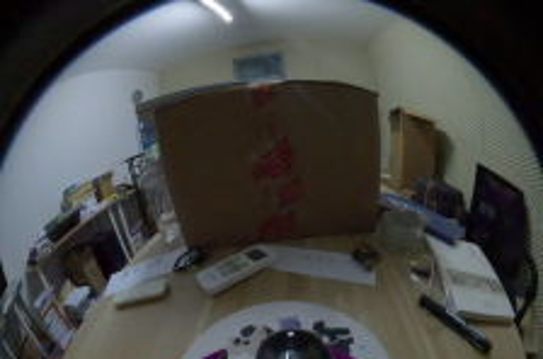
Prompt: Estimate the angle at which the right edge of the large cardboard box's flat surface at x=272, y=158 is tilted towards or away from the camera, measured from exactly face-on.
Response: 3° away

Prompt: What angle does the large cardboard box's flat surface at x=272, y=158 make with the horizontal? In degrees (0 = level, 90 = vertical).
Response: 88°

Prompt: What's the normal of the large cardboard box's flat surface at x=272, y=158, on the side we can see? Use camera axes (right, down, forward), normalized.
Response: (0.04, 0.20, -0.98)

